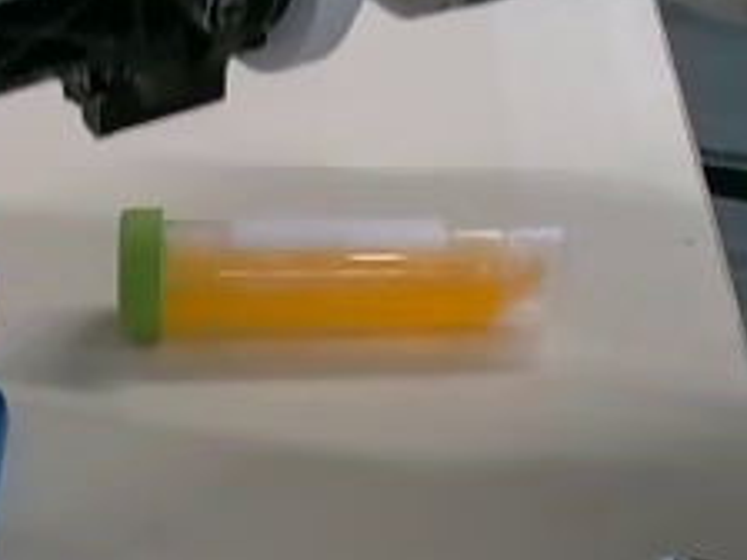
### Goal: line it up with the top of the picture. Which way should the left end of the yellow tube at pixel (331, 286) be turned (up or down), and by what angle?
0 degrees

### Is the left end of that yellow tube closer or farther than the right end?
closer

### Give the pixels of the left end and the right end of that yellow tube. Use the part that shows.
(117, 284) and (555, 288)

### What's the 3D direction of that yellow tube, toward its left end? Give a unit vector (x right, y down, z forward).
(-0.98, -0.02, -0.20)

